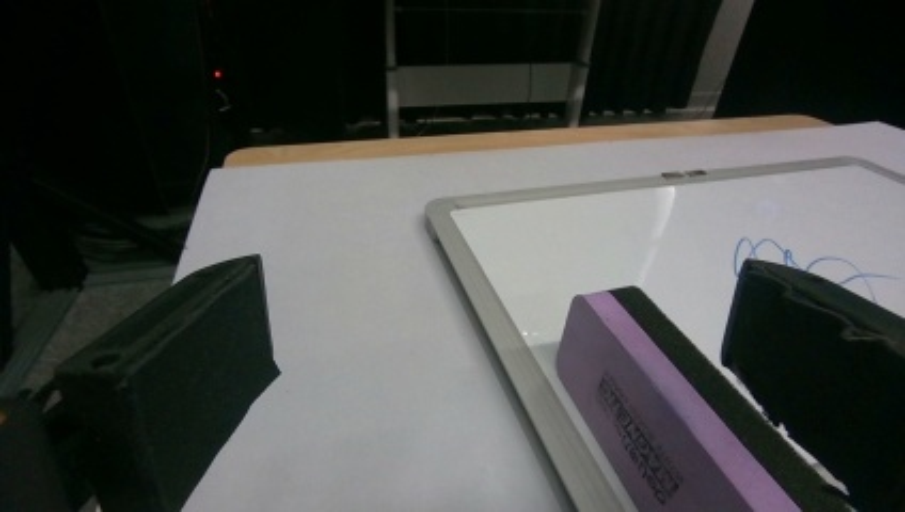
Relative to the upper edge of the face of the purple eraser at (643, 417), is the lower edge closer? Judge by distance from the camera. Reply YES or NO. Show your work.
Normal (right, down, forward): (-0.96, 0.09, -0.27)
Result: NO
